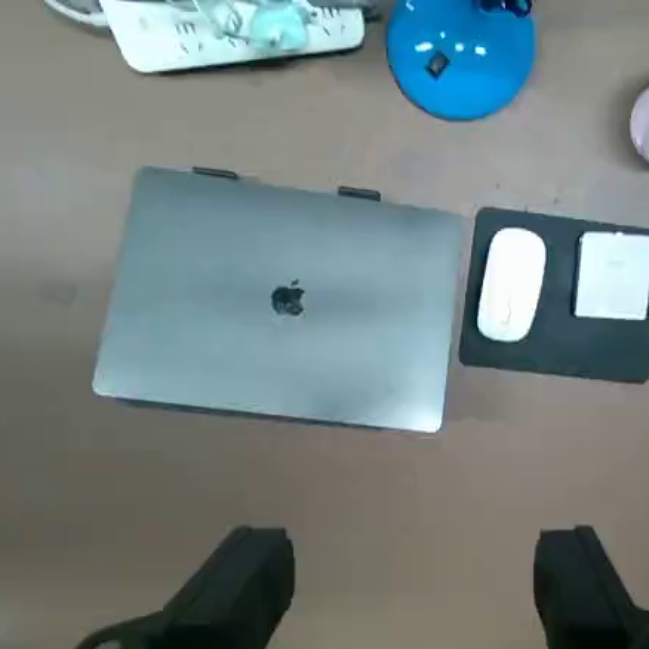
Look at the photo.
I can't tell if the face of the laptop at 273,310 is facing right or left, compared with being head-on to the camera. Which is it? Left
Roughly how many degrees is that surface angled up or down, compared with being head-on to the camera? Up by 11°
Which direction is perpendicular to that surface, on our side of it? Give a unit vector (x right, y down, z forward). [-0.10, -0.17, -0.98]
